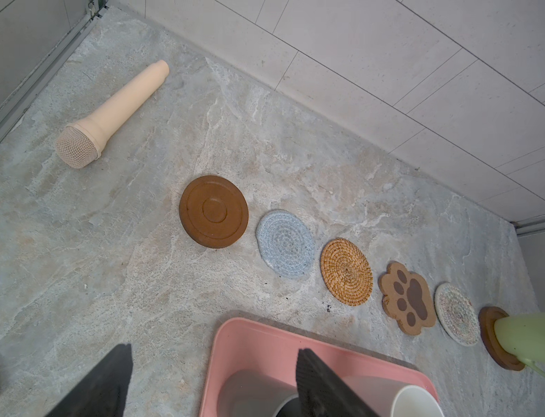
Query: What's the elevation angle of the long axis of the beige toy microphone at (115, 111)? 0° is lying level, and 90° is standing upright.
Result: 5 degrees
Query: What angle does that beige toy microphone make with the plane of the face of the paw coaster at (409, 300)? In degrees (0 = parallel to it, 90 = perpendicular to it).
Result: 5 degrees
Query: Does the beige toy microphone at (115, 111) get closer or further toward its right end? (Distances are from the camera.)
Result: further
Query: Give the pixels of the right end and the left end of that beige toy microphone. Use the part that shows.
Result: (167, 63) and (63, 160)
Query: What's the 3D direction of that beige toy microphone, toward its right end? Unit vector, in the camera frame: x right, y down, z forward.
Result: [0.24, -0.74, 0.63]
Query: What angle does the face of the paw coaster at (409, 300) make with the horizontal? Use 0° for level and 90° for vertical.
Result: 0 degrees
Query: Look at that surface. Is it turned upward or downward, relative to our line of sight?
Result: up
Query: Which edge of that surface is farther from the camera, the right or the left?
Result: right
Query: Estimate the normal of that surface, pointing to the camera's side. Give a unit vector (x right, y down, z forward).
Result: [0.50, -0.38, -0.78]
